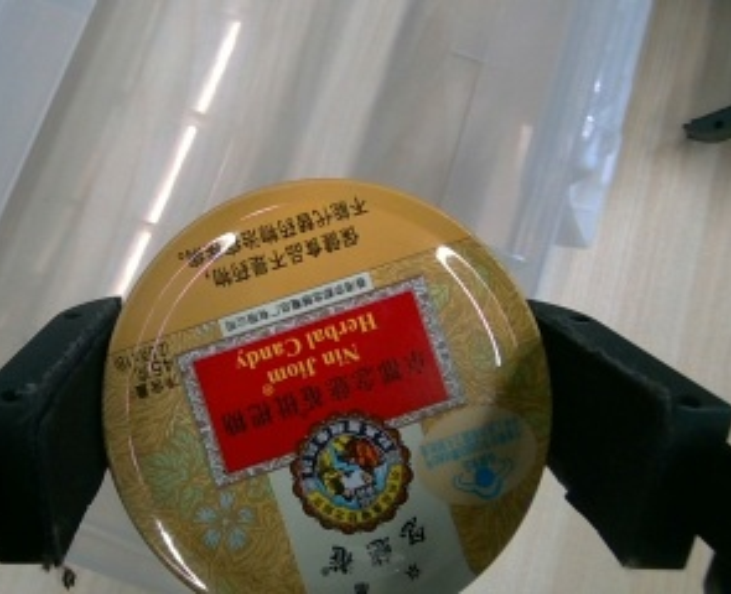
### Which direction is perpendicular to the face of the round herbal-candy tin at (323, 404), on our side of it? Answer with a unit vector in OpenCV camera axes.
x=0.21, y=-0.06, z=-0.98

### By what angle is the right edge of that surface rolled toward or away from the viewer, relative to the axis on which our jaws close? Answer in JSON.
{"direction": "away", "degrees": 2}

